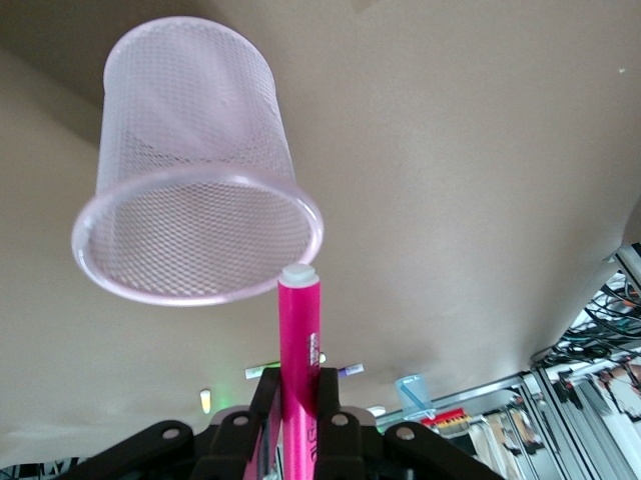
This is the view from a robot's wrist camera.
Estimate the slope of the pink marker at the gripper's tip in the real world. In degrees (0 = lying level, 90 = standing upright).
40°
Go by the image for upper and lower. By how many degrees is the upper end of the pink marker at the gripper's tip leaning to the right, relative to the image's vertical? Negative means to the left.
1
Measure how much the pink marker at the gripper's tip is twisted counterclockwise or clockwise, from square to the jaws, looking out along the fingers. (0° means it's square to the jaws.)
Clockwise by 3°
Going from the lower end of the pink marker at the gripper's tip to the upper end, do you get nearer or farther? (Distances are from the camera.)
Nearer
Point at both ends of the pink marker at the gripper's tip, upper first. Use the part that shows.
(301, 264) and (299, 479)
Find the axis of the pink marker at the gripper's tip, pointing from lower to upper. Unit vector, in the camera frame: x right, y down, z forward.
[0.02, -0.96, -0.27]
